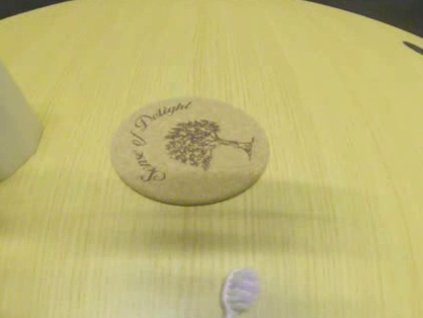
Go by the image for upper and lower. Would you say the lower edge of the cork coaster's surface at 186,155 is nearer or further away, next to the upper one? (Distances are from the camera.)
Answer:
Nearer.
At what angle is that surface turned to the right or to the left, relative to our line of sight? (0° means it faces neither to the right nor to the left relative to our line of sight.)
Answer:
To the right by 1°.
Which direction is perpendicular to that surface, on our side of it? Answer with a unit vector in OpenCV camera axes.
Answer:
x=0.08, y=-0.65, z=-0.76
